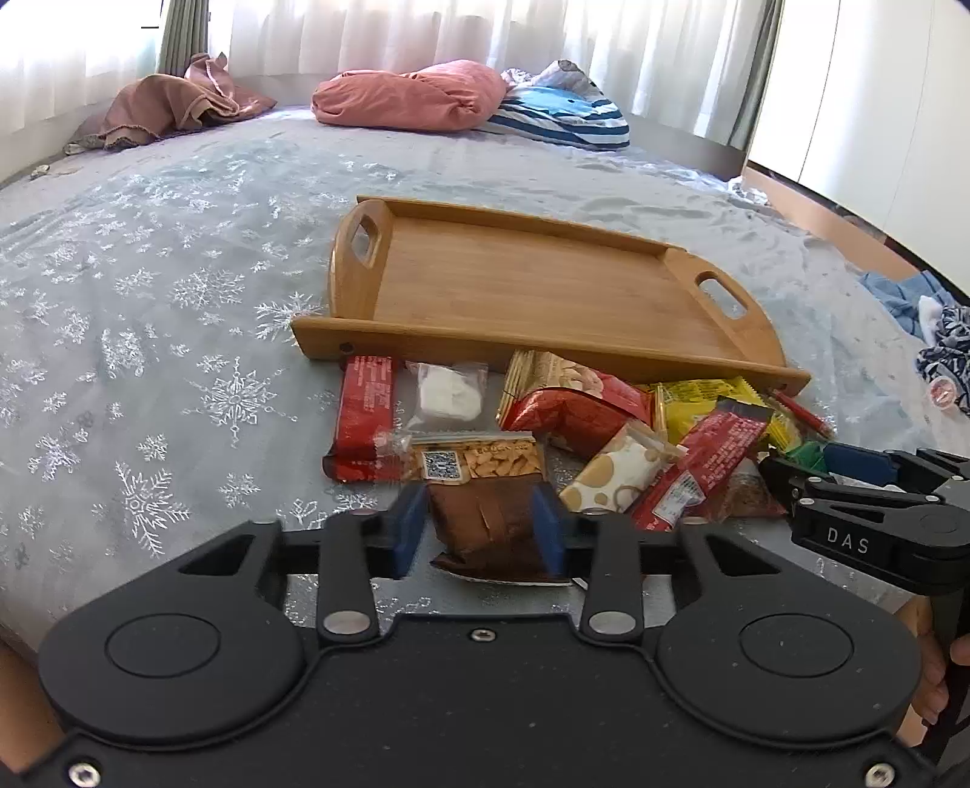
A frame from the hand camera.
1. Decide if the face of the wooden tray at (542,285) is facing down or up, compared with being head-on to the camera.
Up
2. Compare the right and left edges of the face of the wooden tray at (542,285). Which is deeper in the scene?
The right edge
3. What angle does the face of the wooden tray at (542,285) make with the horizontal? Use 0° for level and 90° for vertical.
1°
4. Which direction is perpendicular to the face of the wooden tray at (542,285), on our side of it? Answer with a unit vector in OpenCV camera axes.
(0.17, -0.75, -0.64)
